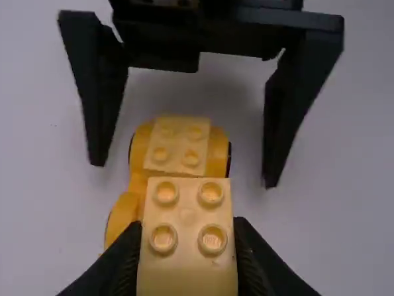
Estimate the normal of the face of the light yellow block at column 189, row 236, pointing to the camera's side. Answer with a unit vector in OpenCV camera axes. x=0.05, y=-0.52, z=-0.85
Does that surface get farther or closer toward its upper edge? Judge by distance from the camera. farther
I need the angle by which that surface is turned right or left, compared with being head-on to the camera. right by 2 degrees
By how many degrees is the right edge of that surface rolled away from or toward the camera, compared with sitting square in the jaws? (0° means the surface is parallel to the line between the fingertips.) away from the camera by 2 degrees
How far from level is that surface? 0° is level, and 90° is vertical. 1 degree
